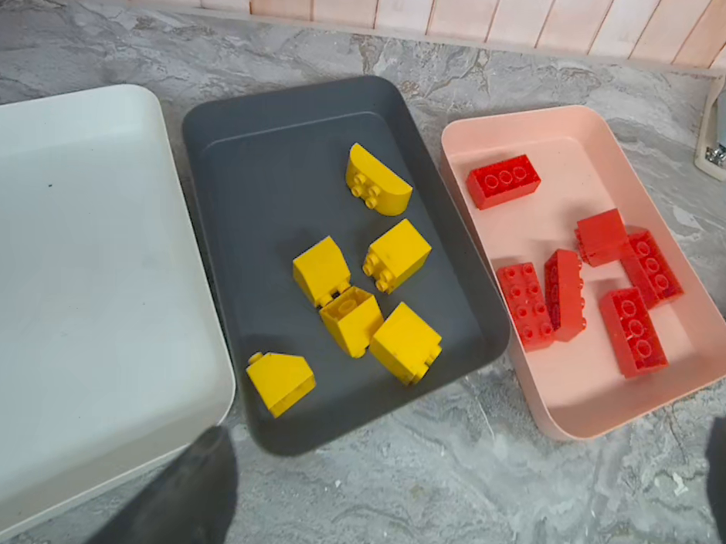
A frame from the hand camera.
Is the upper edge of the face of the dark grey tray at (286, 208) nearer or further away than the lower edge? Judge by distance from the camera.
further away
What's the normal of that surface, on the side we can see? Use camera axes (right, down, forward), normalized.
[0.09, -0.43, -0.90]
